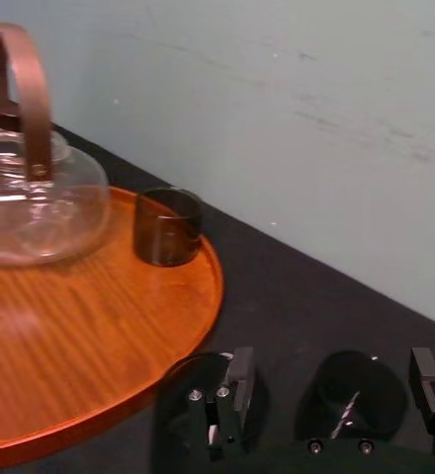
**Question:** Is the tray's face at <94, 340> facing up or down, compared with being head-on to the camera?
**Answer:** up

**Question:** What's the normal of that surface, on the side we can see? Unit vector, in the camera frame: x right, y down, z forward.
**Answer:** [0.15, -0.84, -0.51]

